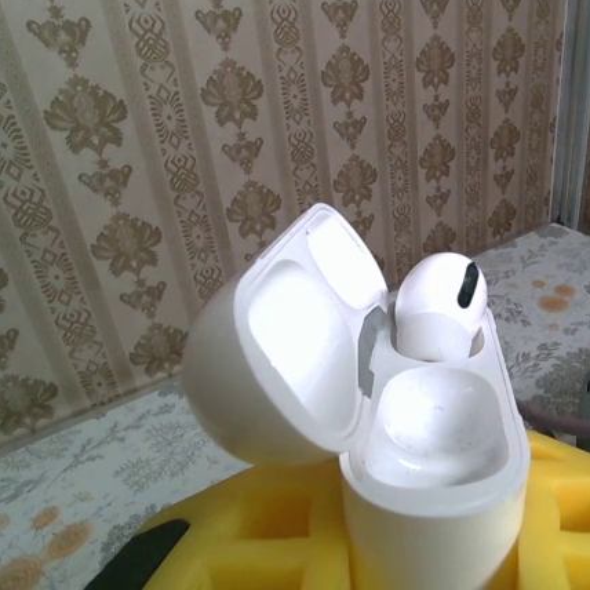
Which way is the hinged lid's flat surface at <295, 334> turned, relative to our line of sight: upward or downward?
Up.
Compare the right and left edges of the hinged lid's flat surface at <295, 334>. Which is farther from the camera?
The right edge.
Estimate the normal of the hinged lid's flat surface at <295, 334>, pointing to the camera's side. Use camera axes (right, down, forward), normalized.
(0.77, -0.50, -0.39)
